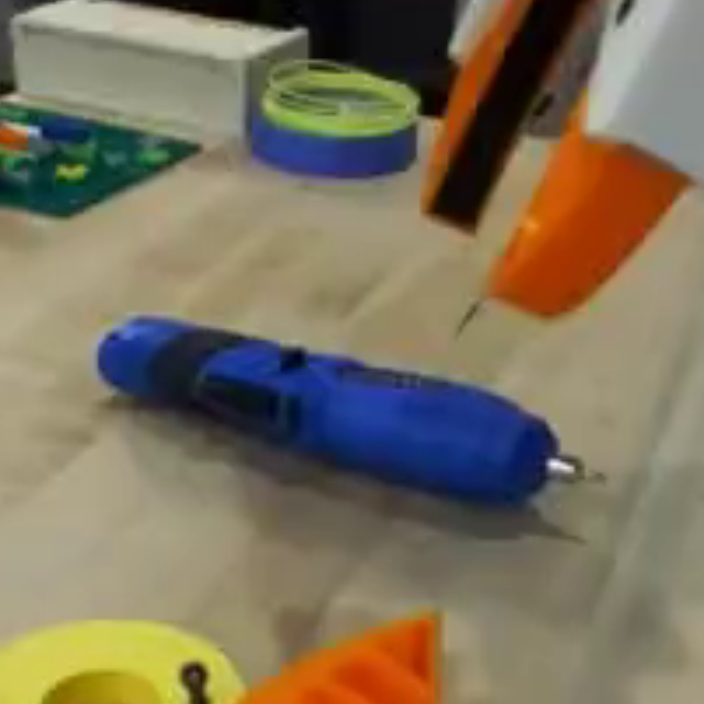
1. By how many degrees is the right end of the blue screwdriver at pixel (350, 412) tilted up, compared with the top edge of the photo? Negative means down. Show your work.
Ends: right (589, 477); left (100, 344)
Result: -15
